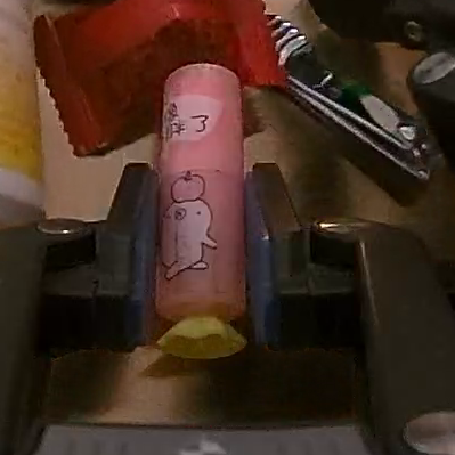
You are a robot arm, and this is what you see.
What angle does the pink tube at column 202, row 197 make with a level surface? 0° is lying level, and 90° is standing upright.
17°
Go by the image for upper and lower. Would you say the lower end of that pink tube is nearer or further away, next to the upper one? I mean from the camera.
nearer
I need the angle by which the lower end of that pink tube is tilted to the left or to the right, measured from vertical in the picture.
1° left
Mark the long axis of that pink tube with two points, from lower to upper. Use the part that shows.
column 200, row 330 and column 204, row 63
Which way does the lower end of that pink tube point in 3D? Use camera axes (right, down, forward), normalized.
x=0.01, y=0.83, z=-0.55
